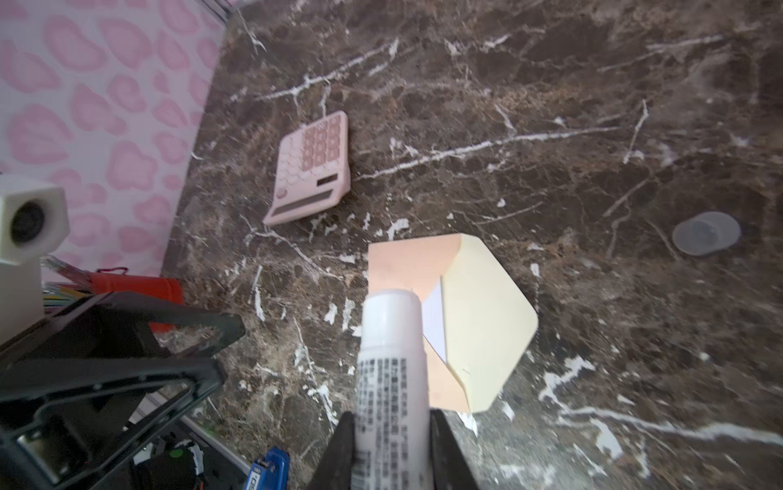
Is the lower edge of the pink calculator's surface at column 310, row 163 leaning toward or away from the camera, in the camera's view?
toward
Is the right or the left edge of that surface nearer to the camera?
right
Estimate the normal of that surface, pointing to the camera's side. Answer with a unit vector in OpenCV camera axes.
x=-0.42, y=-0.30, z=-0.85
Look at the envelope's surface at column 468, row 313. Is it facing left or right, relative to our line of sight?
left
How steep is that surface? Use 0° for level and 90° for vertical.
1°
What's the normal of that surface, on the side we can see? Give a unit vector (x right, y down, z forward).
x=-0.43, y=-0.16, z=-0.89
